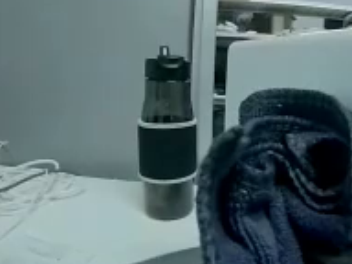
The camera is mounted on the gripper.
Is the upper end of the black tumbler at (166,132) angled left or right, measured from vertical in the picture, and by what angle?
1° left
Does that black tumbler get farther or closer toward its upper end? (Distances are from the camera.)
Closer
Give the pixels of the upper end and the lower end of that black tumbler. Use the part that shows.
(166,46) and (171,219)
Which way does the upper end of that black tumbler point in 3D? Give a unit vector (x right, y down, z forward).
(-0.02, -0.99, -0.14)
